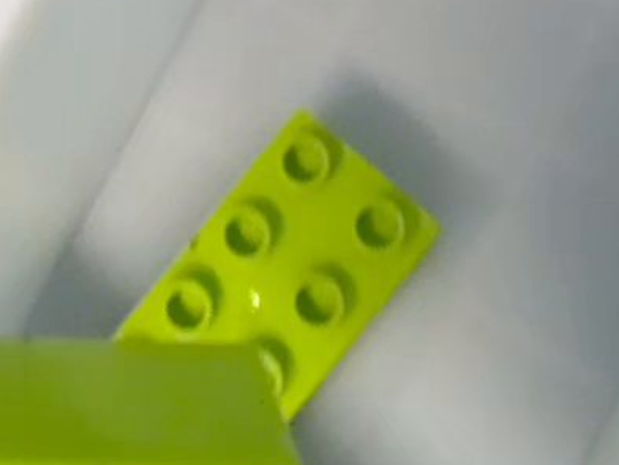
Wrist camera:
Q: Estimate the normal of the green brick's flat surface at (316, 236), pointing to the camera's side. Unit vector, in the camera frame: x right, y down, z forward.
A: x=0.06, y=-0.04, z=-1.00
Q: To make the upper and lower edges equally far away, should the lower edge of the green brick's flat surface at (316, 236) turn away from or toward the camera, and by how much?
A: turn it 2° away from the camera
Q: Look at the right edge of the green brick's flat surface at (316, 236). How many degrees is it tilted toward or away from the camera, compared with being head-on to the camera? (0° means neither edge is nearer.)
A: 4° away
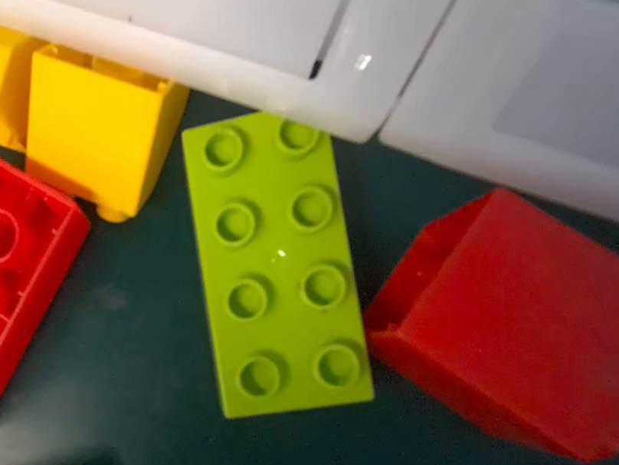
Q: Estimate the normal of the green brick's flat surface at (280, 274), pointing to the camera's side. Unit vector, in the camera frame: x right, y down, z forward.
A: x=0.22, y=-0.20, z=-0.96
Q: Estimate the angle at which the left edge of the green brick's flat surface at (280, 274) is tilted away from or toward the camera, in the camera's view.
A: 10° toward
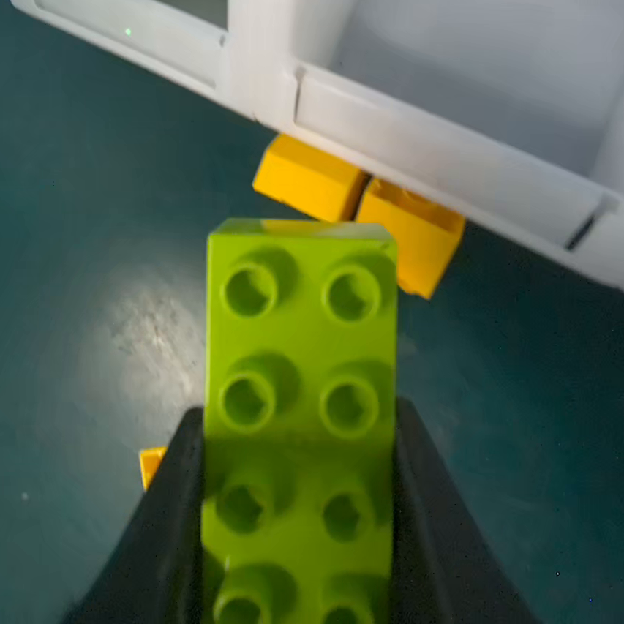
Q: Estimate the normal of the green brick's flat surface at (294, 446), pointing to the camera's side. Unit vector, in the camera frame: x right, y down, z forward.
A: x=0.07, y=0.22, z=-0.97
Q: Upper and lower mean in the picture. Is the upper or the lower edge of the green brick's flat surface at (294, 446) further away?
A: lower
